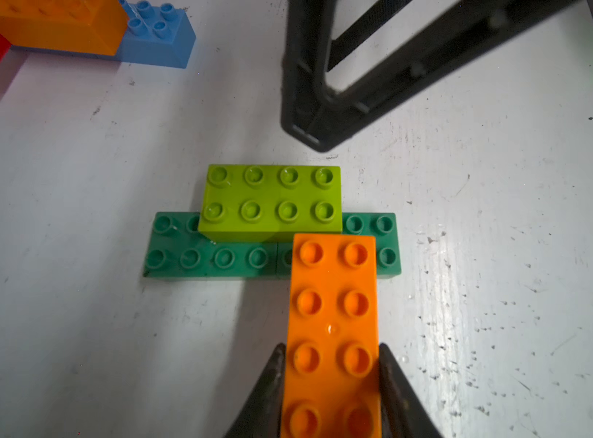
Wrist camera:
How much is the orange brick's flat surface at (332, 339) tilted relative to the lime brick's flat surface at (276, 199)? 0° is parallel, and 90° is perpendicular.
2 deg
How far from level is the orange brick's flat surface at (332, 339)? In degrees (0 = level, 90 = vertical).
1 deg
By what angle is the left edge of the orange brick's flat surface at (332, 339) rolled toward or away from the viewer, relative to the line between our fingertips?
Toward the viewer by 3 deg
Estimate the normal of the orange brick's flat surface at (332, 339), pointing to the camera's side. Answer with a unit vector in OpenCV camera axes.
x=-0.08, y=-0.33, z=-0.94
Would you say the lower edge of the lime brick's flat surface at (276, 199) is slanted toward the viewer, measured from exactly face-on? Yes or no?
Yes
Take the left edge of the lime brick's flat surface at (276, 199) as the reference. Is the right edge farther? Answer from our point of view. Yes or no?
No
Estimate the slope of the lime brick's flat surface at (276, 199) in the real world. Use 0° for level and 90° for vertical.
1 deg
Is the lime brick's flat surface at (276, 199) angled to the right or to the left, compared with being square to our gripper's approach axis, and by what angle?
To the right by 5 deg
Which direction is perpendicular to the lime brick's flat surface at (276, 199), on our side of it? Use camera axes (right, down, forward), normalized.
x=-0.07, y=-0.29, z=-0.95
